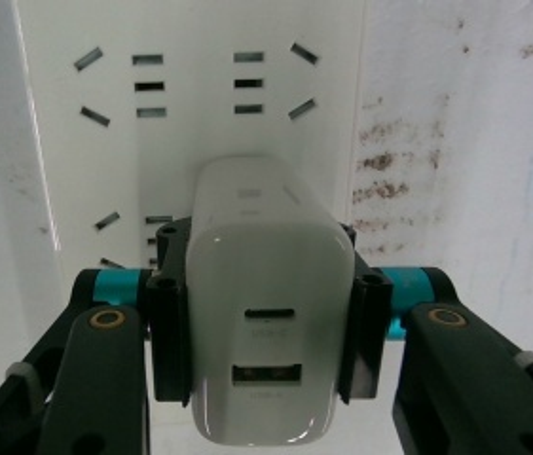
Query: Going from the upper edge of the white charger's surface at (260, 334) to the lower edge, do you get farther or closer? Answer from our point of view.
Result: Farther
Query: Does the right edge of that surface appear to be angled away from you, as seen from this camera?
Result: Yes
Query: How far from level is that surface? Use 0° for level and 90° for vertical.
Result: 4 degrees
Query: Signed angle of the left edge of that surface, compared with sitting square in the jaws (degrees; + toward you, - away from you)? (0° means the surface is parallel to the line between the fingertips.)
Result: 1
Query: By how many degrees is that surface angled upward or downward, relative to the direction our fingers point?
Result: Down by 3 degrees
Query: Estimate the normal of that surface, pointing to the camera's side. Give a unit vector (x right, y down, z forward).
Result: x=0.15, y=0.36, z=-0.92
